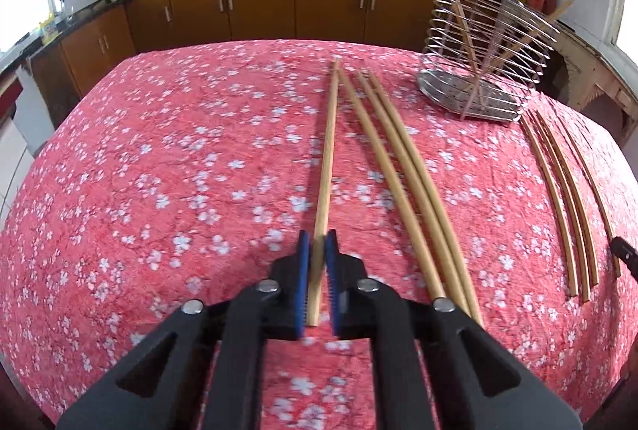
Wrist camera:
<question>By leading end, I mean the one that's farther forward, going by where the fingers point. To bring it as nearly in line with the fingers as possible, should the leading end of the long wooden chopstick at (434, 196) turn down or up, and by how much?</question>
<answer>turn it down by 36 degrees</answer>
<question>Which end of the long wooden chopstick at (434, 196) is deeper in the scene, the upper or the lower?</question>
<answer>the upper end</answer>
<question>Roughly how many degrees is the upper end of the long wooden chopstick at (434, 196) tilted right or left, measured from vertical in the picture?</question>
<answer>left by 23 degrees</answer>
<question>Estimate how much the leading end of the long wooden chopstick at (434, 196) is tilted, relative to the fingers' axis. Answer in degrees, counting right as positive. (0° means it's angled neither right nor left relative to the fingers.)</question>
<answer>-9</answer>
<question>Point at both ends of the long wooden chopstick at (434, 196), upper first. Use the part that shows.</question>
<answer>(368, 72) and (478, 327)</answer>
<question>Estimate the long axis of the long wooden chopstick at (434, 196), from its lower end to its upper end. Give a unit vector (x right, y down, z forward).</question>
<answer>x=-0.13, y=-0.86, z=0.49</answer>
